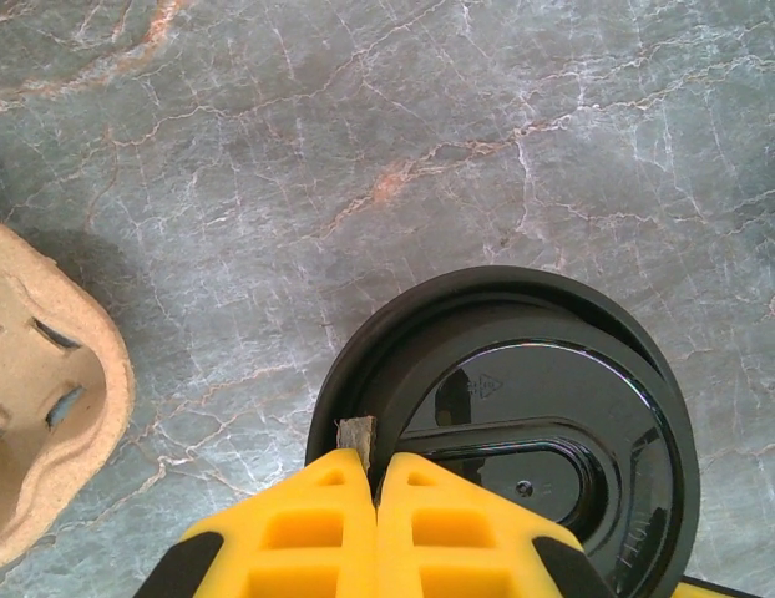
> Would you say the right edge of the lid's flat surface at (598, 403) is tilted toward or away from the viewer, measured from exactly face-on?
Away
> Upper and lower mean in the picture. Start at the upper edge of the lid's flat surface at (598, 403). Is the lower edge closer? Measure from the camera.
No
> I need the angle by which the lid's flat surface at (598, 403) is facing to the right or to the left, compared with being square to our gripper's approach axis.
6° right
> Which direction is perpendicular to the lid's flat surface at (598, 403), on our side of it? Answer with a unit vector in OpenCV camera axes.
x=0.12, y=0.13, z=-0.98
